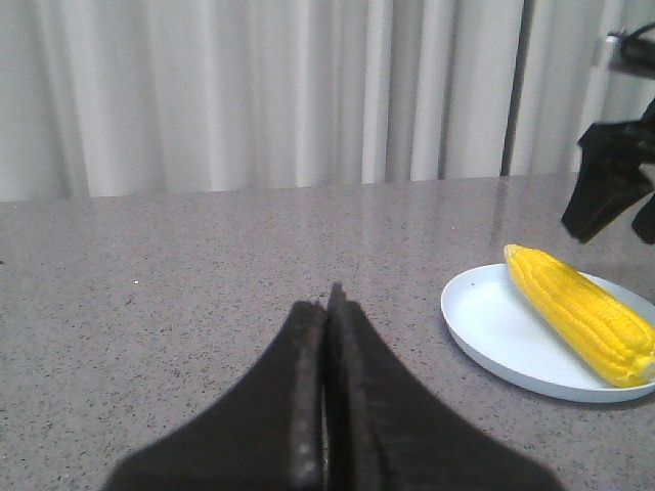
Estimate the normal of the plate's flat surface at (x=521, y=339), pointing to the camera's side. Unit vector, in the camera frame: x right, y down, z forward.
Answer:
[0.01, -0.90, -0.43]
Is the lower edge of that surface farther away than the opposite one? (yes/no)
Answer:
No
